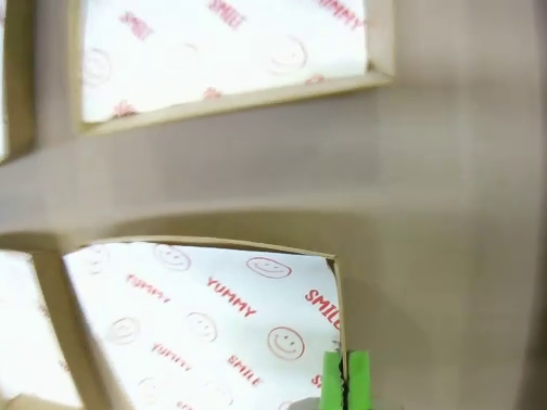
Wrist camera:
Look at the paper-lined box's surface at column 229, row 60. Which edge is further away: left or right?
left

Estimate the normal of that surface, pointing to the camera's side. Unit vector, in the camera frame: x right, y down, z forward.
x=-0.27, y=0.21, z=-0.94

